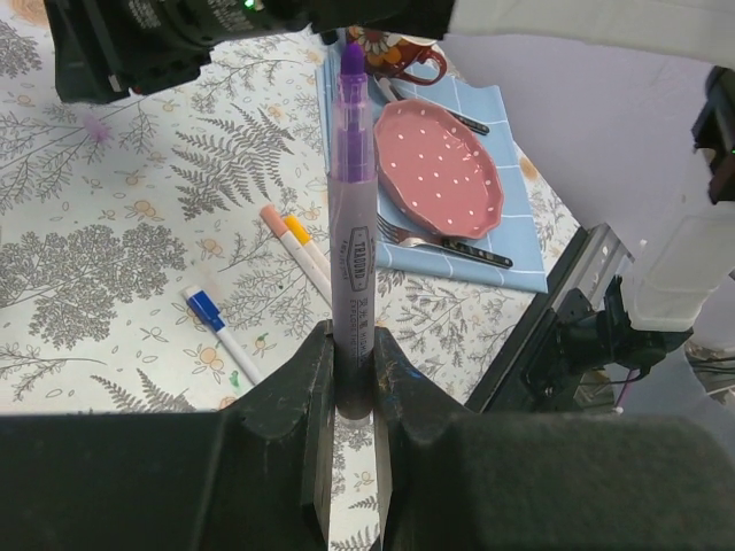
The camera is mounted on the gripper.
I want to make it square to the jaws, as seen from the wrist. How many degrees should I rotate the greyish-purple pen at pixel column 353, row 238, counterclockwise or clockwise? 0°.
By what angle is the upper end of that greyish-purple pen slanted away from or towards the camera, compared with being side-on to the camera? Towards by 32°.
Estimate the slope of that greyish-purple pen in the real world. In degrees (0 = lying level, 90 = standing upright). 47°.
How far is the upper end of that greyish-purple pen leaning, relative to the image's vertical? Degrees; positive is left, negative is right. 0
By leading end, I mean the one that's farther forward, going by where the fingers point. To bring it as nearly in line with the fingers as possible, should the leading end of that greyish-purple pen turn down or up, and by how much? Turn it down by 72°.
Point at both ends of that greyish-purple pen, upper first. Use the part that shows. column 352, row 44 and column 353, row 420
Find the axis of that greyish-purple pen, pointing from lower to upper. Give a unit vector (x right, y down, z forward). x=0.01, y=-0.85, z=-0.52
